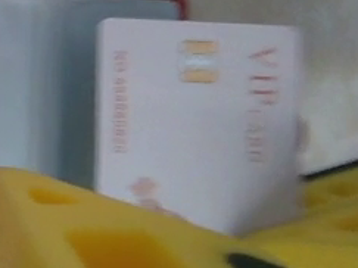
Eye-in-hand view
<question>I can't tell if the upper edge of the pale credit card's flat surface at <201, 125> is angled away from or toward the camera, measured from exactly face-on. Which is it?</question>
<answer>toward</answer>
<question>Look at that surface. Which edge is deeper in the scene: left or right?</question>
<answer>right</answer>
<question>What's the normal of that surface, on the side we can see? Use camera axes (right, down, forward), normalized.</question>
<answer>(0.52, 0.18, -0.84)</answer>
